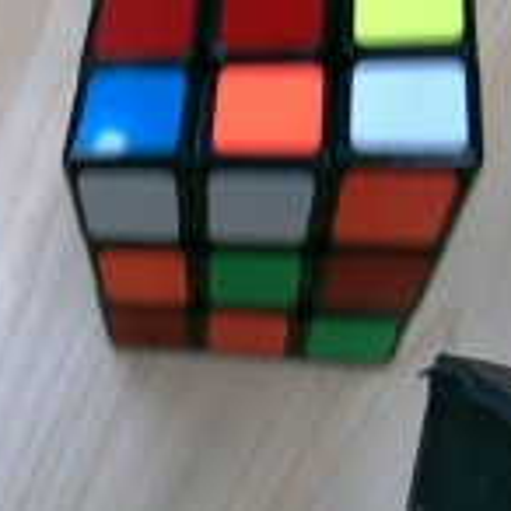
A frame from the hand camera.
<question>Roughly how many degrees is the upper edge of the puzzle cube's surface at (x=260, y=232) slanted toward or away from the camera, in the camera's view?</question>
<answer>53° toward</answer>
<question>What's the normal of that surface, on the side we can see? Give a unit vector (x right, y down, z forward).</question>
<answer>x=-0.07, y=0.81, z=-0.58</answer>
